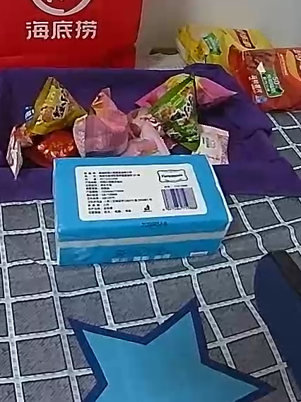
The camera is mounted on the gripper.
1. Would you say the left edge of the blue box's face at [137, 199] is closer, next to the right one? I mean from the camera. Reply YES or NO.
YES
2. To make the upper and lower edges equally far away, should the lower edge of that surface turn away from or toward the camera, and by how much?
turn it 40° away from the camera
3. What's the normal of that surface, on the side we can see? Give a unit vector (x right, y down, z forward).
[0.15, -0.64, -0.76]
